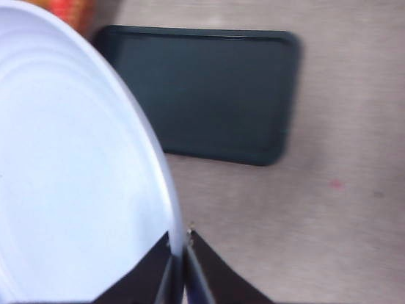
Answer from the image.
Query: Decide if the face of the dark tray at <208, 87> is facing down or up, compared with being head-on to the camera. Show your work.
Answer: Normal (right, down, forward): (-0.18, -0.37, -0.91)
Result: Up.
